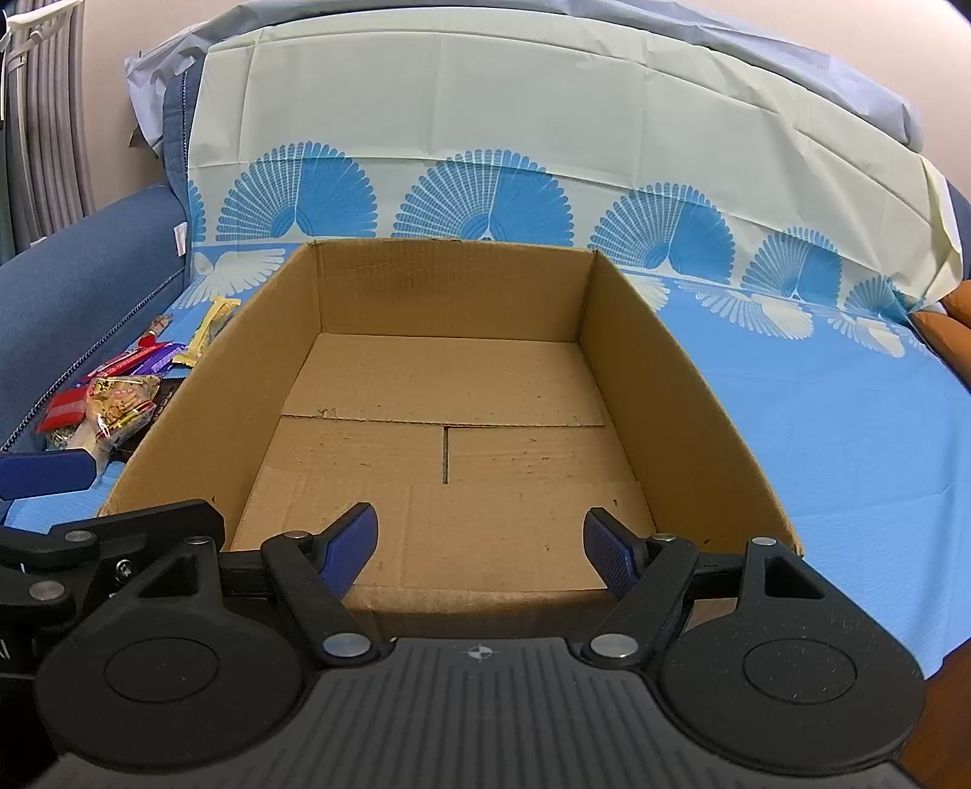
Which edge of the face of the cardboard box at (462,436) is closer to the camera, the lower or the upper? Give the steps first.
Normal (right, down, forward): (0.07, -0.79, -0.61)
Result: Lower.

